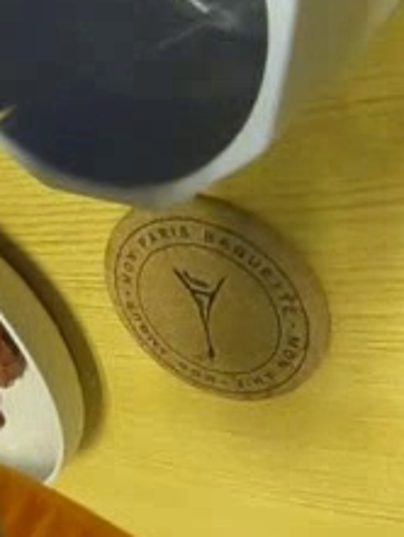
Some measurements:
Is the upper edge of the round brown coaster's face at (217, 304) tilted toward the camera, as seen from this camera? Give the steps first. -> Normal (right, down, forward): [-0.54, 0.55, -0.63]
Result: yes
